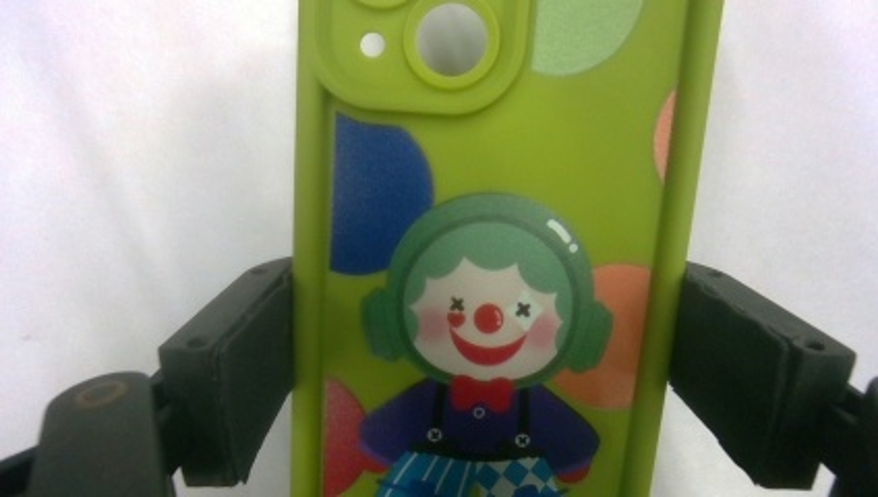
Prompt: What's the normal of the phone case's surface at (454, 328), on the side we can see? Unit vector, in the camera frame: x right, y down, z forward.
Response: (0.01, 0.16, -0.99)

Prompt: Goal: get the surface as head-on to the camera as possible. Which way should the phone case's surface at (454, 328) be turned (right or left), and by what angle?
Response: Turn it 2 deg left.

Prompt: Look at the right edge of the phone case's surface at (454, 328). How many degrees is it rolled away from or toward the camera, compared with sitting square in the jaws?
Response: 0 deg.

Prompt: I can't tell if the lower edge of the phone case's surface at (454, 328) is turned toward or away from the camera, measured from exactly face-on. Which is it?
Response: Away from the camera.

